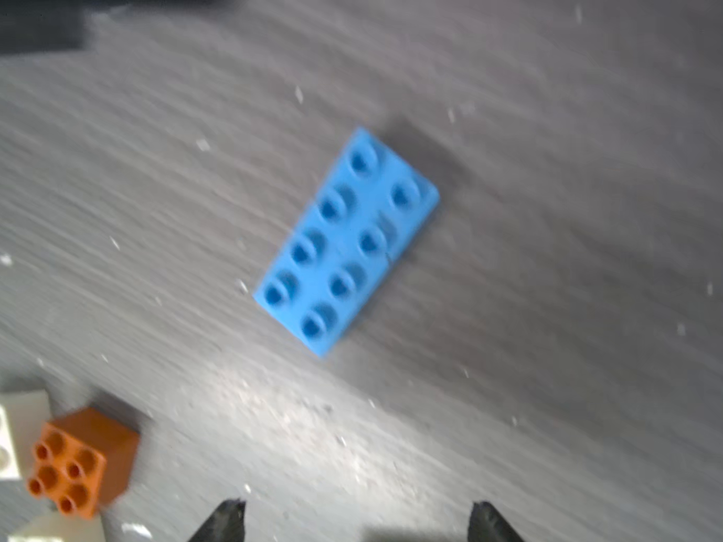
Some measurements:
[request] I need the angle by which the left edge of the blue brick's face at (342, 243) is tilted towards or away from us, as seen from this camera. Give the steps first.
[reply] Normal (right, down, forward): [-0.18, 0.00, -0.98]
Result: Away by 13 degrees.
